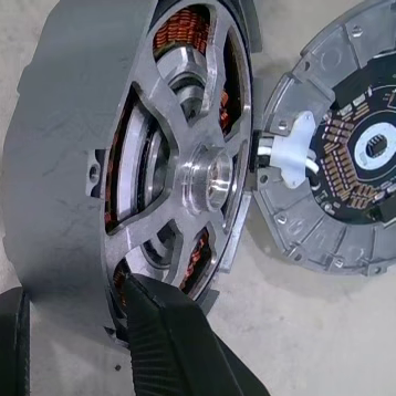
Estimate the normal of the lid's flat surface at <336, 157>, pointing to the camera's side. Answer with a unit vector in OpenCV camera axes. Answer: [0.50, 0.17, -0.85]
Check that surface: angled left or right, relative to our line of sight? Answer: right
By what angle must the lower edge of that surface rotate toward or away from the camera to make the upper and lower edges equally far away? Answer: turn it toward the camera by 10°
